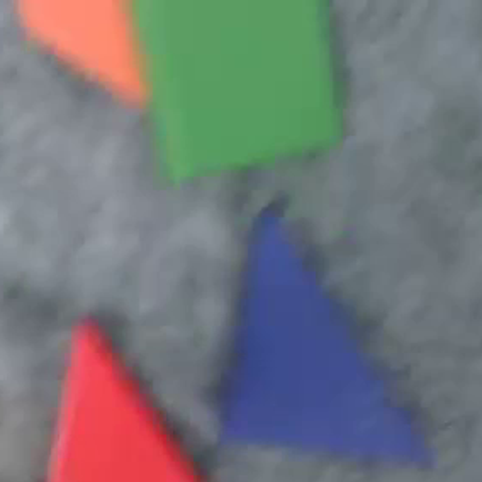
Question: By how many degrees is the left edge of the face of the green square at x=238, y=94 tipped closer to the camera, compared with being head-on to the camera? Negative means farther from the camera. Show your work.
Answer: Normal (right, down, forward): x=0.26, y=0.07, z=-0.96
Result: 15

